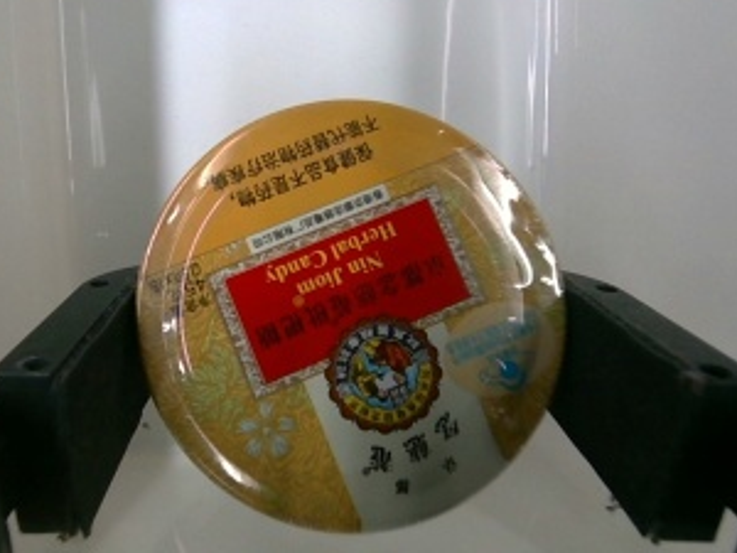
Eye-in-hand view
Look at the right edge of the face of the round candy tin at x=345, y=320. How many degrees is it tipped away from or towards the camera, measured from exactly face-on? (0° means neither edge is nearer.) 9 degrees away
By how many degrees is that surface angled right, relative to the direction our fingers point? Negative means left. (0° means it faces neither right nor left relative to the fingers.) 2
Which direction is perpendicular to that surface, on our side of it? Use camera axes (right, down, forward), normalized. [0.19, -0.01, -0.98]
